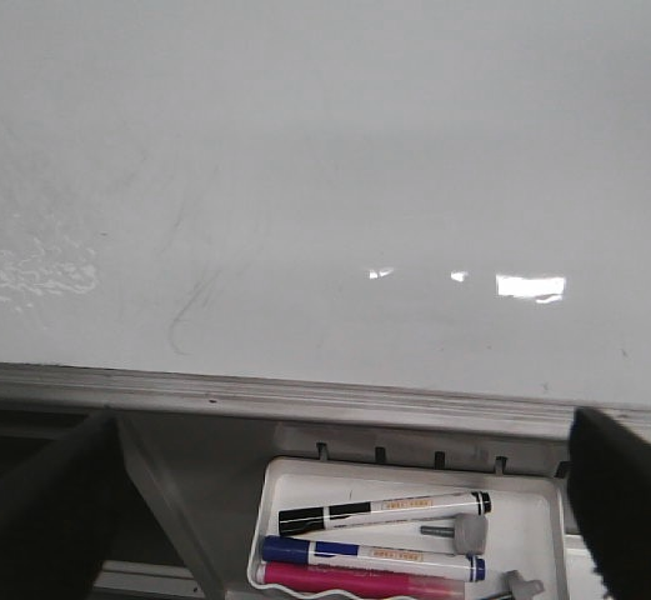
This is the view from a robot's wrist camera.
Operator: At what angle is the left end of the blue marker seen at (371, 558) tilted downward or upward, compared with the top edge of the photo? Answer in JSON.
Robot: {"direction": "up", "degrees": 6}
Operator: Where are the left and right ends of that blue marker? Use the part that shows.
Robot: (262, 548) and (484, 569)
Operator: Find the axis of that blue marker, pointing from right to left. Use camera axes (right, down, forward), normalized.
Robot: x=-0.99, y=-0.05, z=0.14
